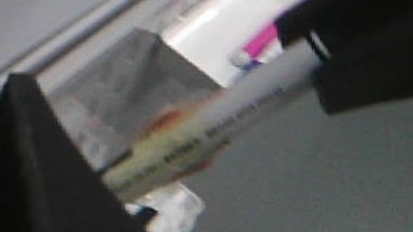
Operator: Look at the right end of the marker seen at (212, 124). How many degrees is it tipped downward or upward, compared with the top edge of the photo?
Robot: up by 34°
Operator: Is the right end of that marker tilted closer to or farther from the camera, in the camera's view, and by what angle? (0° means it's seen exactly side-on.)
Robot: closer by 16°
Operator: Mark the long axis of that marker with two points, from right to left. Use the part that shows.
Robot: (315, 54) and (111, 191)
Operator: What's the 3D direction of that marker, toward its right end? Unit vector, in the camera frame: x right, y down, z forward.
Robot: x=0.79, y=-0.55, z=-0.27
